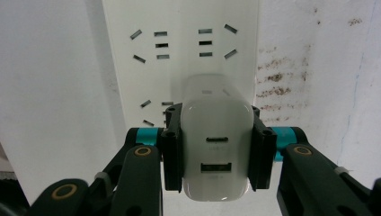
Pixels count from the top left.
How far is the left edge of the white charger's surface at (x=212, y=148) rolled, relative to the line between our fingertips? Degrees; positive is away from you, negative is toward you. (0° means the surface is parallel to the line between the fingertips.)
1
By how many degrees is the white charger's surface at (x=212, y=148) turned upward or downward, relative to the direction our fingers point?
0°.
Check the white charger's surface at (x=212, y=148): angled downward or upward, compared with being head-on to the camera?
Down.
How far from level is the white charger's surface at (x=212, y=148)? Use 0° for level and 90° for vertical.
3°.
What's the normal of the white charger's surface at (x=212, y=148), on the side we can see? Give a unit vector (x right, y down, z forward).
[0.00, 0.31, -0.95]
